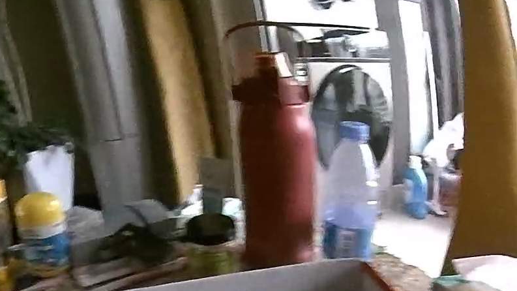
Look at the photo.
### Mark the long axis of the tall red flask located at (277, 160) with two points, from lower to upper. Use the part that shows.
(276, 269) and (268, 51)

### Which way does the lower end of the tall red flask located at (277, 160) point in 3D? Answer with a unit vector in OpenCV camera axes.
[0.02, 0.99, 0.14]

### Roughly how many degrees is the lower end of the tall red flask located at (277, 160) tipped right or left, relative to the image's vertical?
2° right

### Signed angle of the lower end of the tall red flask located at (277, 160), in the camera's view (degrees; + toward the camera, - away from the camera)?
-10

